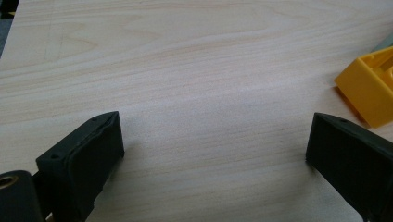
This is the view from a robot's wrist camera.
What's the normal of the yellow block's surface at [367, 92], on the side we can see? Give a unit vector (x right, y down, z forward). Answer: [-0.93, 0.30, -0.19]
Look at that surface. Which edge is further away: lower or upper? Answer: lower
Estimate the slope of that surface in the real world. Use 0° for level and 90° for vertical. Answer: 87°
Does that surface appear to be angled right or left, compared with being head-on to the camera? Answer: left
